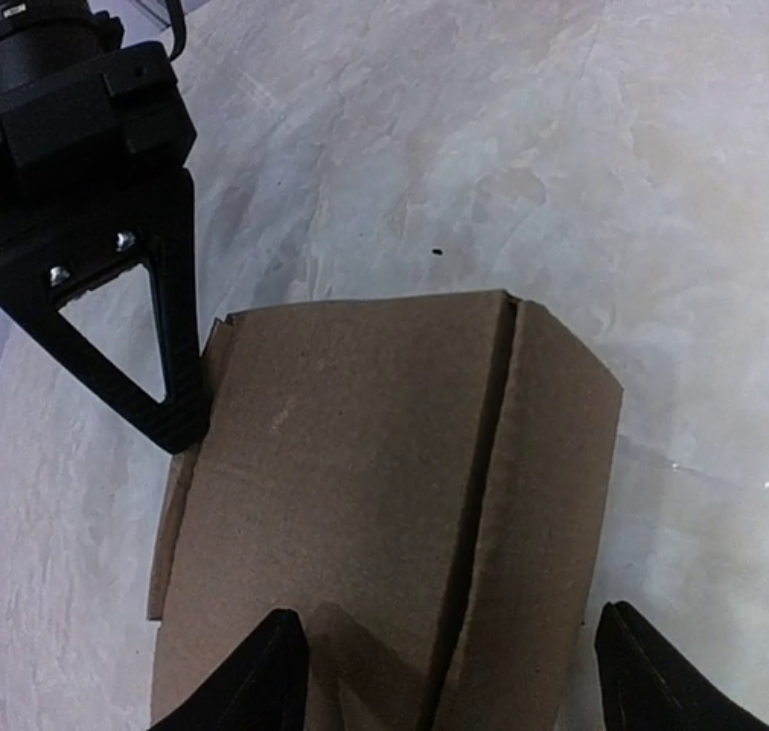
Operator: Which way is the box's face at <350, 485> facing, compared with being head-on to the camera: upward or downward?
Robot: upward
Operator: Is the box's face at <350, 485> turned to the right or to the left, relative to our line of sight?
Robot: to the left
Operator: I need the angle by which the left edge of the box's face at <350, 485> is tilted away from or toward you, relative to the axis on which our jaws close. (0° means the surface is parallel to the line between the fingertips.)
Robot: away from me by 33 deg
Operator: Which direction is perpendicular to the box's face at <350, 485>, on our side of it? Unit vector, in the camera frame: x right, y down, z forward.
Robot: [-0.64, -0.32, -0.70]
